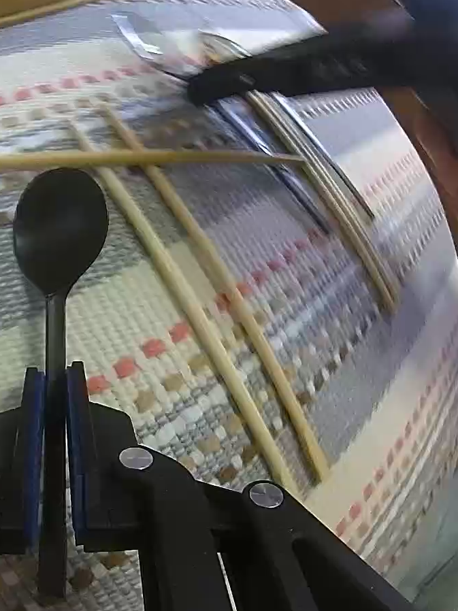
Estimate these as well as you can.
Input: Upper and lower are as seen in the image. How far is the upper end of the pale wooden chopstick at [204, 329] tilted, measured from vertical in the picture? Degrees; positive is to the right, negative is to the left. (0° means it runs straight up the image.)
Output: -30
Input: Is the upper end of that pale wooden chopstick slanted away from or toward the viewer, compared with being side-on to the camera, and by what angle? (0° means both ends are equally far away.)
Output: 0 degrees.
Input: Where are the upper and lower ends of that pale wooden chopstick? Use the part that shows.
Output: [101, 164] and [292, 499]
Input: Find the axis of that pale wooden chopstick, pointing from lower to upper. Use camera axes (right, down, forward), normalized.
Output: x=-0.52, y=-0.85, z=0.02
